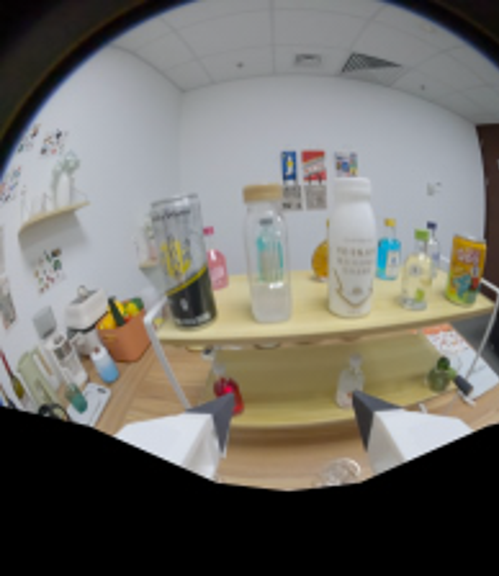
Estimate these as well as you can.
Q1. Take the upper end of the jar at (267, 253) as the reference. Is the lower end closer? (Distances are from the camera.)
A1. no

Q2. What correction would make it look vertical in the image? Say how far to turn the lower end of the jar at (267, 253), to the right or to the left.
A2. turn it 5° left

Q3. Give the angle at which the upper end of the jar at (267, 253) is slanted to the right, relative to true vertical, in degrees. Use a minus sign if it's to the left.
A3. 0

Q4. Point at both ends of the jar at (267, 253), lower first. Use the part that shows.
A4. (273, 322) and (262, 184)

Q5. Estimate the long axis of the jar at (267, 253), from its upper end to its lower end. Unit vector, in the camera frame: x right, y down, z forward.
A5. x=0.11, y=0.94, z=0.33

